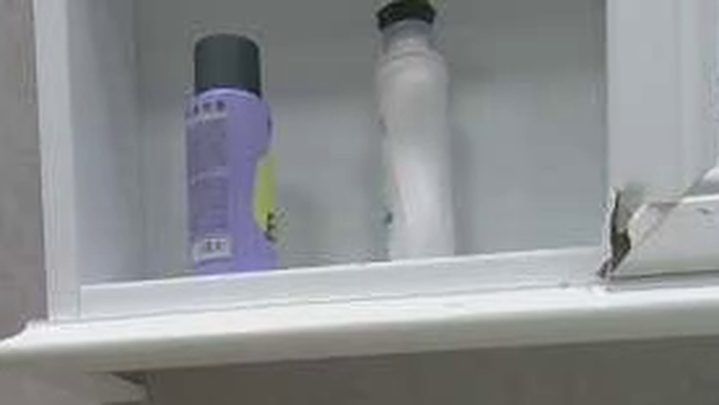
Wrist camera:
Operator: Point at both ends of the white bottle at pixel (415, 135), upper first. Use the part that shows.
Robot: (406, 0) and (424, 257)
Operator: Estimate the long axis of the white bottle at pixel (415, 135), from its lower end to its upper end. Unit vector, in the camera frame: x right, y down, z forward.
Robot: [-0.07, -0.93, 0.35]
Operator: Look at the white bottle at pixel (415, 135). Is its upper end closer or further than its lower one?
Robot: further
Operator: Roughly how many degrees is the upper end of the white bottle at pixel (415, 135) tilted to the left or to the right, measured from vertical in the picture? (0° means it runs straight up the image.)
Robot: 4° left
